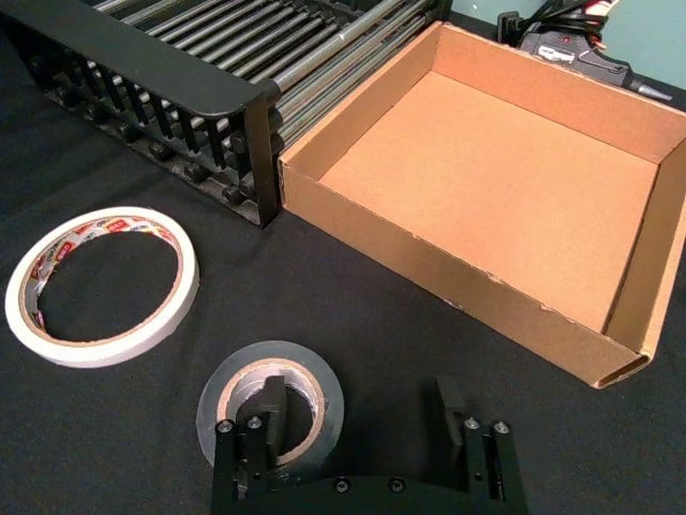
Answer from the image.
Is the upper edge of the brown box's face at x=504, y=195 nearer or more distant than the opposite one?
More distant
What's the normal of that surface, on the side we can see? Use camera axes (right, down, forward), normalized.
[0.05, -0.57, -0.82]
